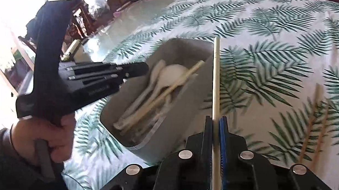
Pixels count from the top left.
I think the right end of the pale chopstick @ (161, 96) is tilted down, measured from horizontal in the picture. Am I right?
No
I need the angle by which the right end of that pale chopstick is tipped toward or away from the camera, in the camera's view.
5° toward
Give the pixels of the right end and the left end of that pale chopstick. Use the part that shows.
(204, 62) and (120, 131)
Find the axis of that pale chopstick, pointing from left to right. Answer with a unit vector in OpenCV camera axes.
(0.77, -0.63, -0.04)
